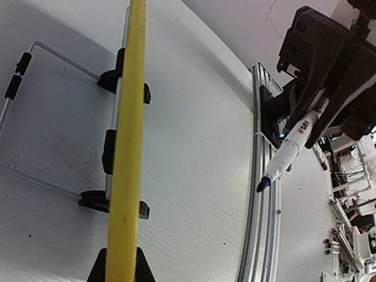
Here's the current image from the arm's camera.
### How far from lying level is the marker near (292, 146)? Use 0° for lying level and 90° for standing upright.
15 deg.

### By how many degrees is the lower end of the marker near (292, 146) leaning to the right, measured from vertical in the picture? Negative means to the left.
-36

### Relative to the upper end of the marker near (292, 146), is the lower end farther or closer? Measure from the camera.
Closer.

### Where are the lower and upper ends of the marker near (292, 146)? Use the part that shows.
(257, 191) and (324, 97)

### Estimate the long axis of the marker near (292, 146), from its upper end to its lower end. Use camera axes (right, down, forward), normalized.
x=-0.65, y=0.45, z=-0.61

